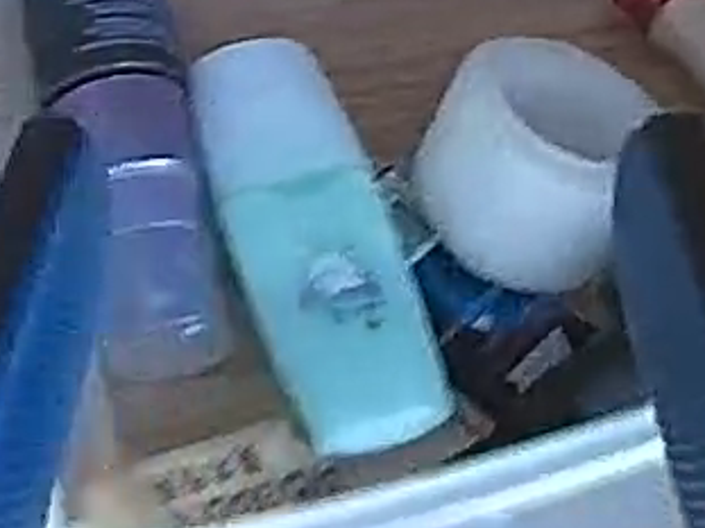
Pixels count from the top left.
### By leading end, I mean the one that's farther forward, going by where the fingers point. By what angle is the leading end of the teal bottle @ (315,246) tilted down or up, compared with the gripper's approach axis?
Up by 31°.

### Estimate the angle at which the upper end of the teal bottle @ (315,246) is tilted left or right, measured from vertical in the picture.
Left by 20°.

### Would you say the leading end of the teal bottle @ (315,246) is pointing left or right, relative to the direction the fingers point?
Left.

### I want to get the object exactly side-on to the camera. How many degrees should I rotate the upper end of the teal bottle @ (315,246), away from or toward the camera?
Turn it toward the camera by 26°.

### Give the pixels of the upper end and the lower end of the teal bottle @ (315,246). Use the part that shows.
(242,38) and (392,452)

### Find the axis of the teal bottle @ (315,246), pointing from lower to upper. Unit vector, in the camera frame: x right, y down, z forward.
x=-0.32, y=-0.86, z=0.40

